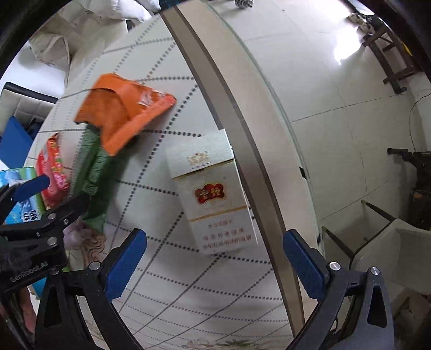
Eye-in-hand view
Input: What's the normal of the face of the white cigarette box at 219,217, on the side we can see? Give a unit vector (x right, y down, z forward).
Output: (-0.11, 0.13, -0.99)
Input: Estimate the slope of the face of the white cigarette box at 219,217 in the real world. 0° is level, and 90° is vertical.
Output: 1 degree
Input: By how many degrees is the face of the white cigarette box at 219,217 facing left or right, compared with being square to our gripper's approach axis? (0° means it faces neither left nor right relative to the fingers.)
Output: 7 degrees left
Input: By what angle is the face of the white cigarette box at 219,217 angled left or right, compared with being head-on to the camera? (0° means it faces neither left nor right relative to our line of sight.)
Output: 6 degrees left
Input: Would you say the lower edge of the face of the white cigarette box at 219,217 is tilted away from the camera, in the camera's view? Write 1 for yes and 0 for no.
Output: 1
